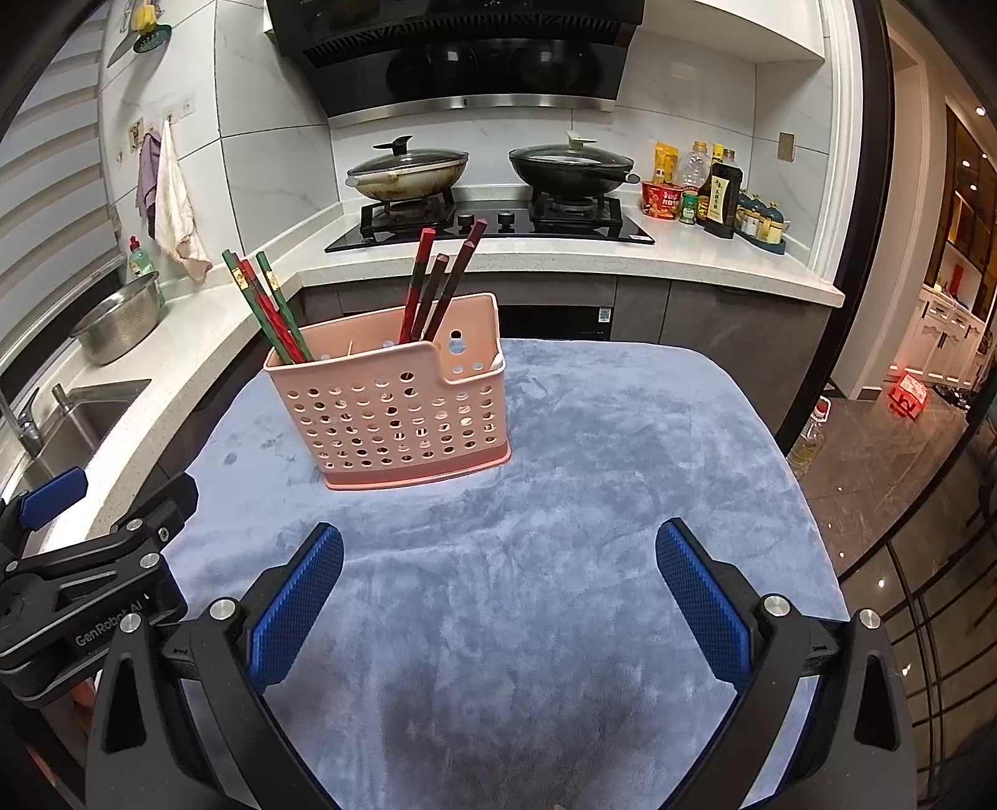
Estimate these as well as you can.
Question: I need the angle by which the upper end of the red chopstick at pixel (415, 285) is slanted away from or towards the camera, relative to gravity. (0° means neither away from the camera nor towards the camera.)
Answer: 11° towards.

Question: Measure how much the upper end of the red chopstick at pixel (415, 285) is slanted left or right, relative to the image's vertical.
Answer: 13° right.

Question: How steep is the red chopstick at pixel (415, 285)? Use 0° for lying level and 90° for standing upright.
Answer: 68°.

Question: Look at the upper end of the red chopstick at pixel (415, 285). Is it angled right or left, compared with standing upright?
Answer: Right.

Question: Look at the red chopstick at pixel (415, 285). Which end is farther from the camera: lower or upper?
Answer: Lower.

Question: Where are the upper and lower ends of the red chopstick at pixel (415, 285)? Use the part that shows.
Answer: (429, 228) and (403, 343)

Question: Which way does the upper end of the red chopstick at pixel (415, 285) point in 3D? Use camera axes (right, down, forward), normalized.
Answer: (0.30, -0.66, -0.68)

